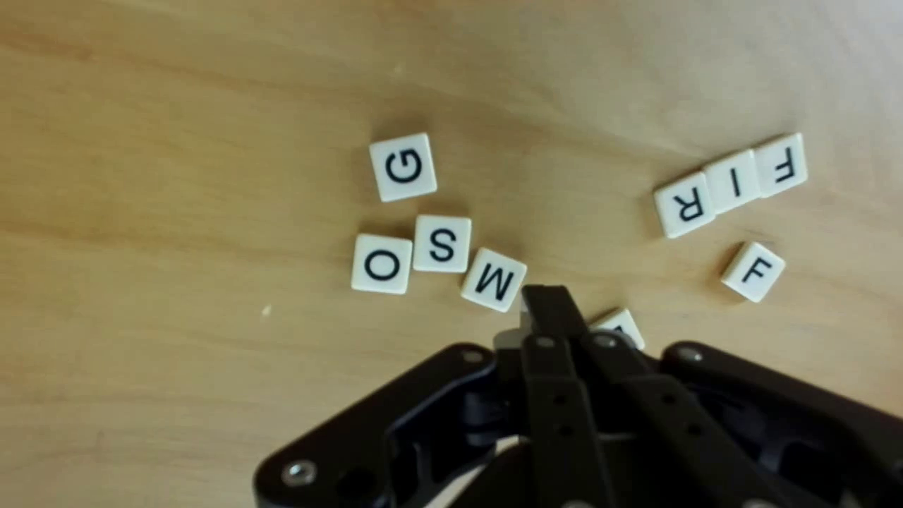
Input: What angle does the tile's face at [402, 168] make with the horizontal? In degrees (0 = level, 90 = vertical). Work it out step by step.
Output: Normal (right, down, forward): [0.15, 0.29, -0.95]
Up: [0.15, 0.27, -0.95]
Result: 1 degree.
